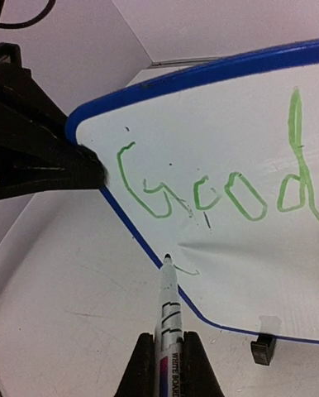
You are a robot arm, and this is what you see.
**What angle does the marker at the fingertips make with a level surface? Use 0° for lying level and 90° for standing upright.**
30°

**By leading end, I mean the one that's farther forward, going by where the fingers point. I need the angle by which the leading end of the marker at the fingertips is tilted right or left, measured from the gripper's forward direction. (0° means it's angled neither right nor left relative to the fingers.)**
0°

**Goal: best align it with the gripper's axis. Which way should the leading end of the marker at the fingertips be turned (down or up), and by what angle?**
turn it 8° up

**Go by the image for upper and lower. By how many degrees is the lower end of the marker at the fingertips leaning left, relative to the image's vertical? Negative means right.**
1

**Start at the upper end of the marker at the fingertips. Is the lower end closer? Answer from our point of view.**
yep

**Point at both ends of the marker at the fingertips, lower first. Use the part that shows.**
(168, 396) and (170, 254)

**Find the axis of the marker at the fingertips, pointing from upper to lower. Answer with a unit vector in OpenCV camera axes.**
(-0.04, 0.31, -0.95)

